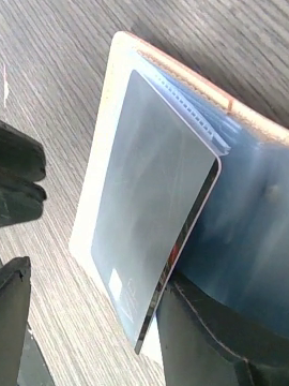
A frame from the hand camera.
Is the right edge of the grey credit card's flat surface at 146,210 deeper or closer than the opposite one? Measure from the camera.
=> closer
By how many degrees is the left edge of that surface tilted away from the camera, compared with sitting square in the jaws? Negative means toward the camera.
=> 67
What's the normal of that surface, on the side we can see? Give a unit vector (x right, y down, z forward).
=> (-0.87, 0.04, -0.48)
